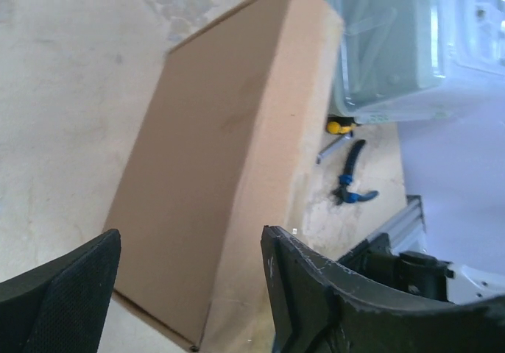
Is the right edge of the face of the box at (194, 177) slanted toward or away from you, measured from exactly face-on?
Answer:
Toward
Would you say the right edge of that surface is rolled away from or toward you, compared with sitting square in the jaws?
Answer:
Toward
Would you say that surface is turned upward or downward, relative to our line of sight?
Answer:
Up
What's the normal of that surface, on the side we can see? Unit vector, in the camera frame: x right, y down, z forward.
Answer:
[-0.65, -0.35, -0.67]
